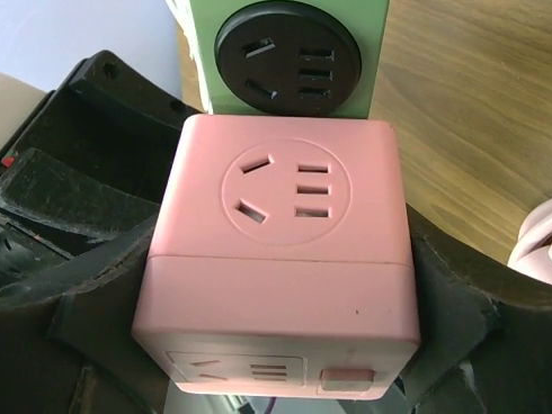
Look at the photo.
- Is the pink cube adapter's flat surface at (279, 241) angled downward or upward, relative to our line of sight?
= Up
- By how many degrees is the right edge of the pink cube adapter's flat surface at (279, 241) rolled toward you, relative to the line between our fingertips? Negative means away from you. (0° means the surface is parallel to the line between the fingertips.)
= -3
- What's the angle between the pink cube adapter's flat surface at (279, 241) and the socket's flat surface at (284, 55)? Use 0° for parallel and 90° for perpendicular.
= 87 deg
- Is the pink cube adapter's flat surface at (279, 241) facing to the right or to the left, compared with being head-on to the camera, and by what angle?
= Left by 1 deg
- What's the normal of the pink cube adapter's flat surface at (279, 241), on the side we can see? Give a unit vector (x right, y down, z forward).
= [-0.02, -0.54, -0.84]
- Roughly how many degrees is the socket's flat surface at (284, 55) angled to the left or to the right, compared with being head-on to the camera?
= Left by 7 deg
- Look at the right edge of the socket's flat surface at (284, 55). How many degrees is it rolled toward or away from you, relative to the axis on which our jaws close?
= Toward by 3 deg
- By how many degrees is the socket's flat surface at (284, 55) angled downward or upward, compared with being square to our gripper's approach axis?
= Down by 2 deg
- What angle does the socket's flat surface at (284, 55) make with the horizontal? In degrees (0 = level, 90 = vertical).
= 54 deg
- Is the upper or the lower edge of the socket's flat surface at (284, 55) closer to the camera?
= Upper
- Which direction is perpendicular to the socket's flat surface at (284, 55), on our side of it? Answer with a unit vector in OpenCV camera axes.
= [-0.09, 0.86, -0.50]
